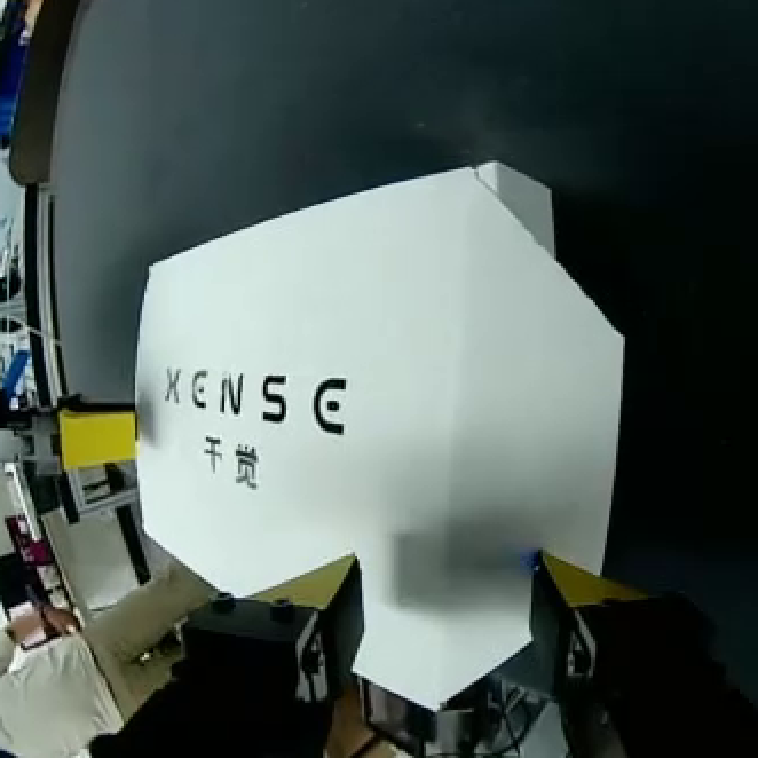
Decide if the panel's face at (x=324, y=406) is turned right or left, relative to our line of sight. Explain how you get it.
Normal (right, down, forward): x=-0.66, y=-0.01, z=-0.76
Result: Left

